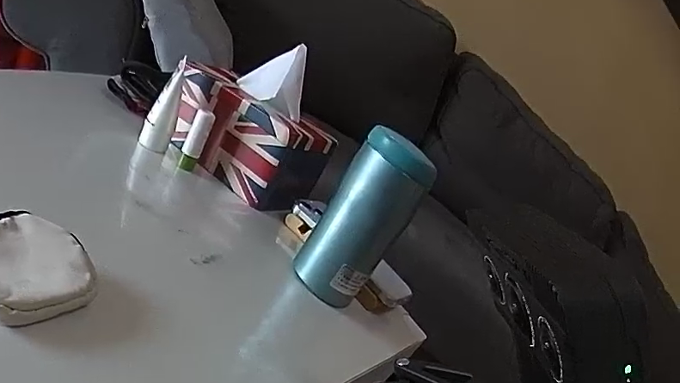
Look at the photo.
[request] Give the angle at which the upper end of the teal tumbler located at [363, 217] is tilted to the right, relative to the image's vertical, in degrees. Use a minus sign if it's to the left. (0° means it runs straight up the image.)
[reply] 33
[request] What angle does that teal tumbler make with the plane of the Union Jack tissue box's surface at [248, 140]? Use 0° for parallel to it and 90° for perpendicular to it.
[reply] 1 deg
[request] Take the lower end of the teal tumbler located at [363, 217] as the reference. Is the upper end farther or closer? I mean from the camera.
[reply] Closer
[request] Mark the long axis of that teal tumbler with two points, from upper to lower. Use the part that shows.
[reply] [409, 141] and [311, 292]
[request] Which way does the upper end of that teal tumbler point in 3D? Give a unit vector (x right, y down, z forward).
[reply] (0.54, -0.81, -0.24)
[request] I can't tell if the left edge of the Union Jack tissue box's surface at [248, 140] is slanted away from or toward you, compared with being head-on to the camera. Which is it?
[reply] Away
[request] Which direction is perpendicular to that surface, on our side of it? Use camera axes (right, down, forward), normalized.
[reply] (-0.40, 0.03, -0.91)
